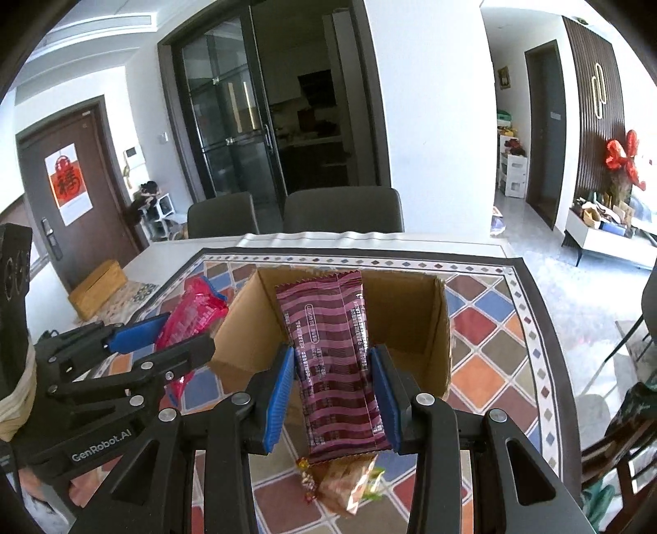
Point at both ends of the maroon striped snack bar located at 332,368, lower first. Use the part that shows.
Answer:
346,459 and 319,275
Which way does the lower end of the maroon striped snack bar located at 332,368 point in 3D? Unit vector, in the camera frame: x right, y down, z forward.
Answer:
[0.14, 0.90, -0.42]
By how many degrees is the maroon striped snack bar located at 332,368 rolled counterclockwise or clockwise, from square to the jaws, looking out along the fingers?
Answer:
Counterclockwise by 10°
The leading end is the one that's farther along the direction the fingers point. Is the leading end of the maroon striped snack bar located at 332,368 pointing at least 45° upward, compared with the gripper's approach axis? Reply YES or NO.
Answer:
YES
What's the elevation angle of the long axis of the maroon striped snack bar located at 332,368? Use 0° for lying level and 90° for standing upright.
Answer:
33°
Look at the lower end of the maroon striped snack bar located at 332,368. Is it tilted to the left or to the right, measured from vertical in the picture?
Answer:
To the right
